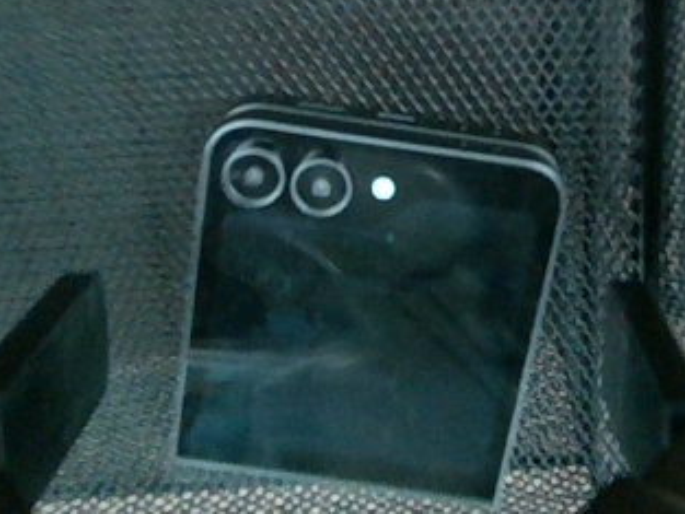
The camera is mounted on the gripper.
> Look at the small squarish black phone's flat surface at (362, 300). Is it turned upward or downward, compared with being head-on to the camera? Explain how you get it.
Normal (right, down, forward): [-0.01, 0.50, -0.86]
Result: downward
